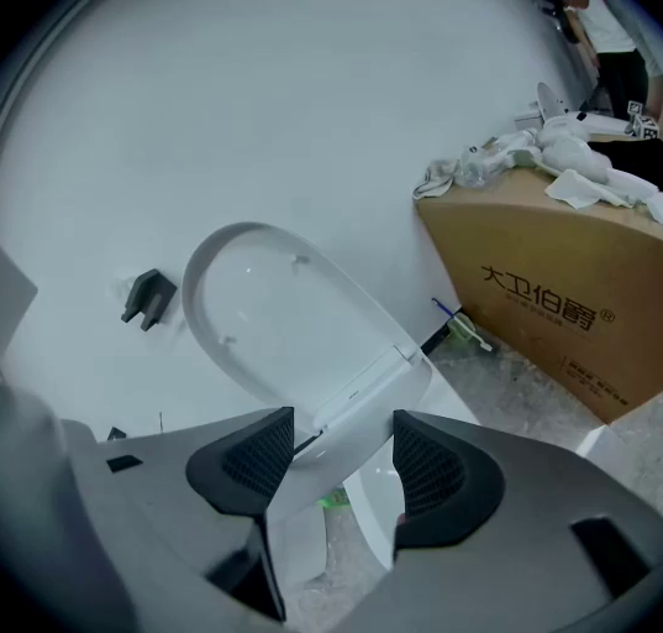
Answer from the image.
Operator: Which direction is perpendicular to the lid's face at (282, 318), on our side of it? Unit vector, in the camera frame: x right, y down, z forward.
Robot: x=0.09, y=0.33, z=-0.94
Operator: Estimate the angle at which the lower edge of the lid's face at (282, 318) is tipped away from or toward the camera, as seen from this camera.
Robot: 20° away from the camera
